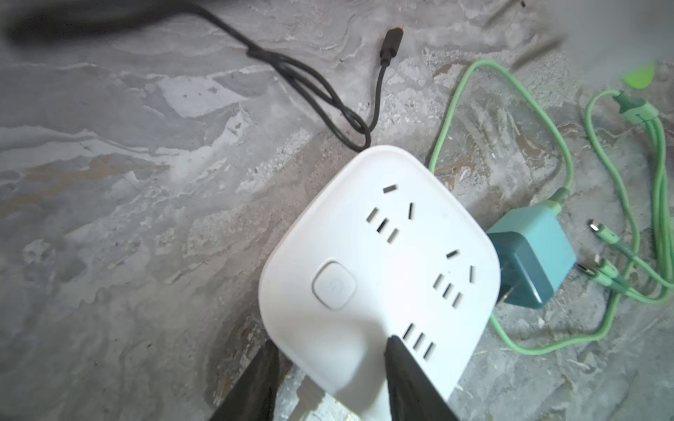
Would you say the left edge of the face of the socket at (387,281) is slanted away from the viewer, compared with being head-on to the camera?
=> no
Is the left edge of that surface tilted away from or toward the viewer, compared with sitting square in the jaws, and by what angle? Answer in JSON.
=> {"direction": "toward", "degrees": 14}
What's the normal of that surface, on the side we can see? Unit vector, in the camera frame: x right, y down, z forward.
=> x=0.28, y=-0.11, z=-0.95
